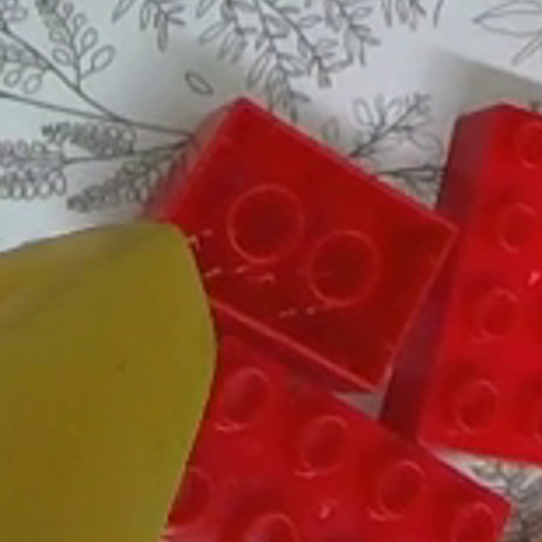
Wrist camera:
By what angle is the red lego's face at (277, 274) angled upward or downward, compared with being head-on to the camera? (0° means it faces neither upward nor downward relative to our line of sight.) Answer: Upward by 2 degrees.
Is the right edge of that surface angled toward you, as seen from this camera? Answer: Nope.
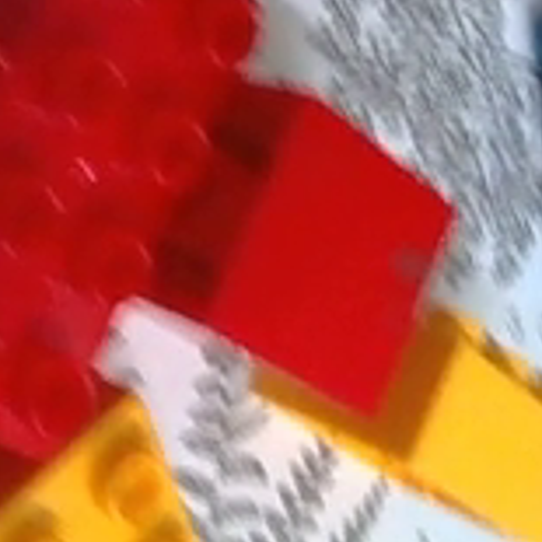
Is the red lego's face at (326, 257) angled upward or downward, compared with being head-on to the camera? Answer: Downward.
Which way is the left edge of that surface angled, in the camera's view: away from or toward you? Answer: Toward me.
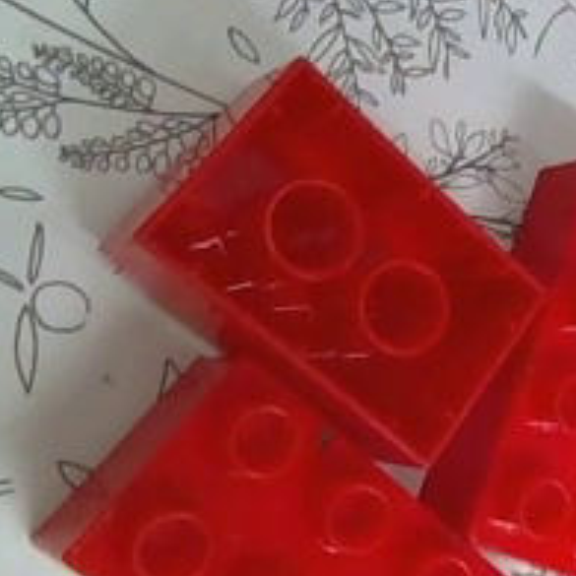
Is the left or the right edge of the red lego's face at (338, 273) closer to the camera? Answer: The left edge.
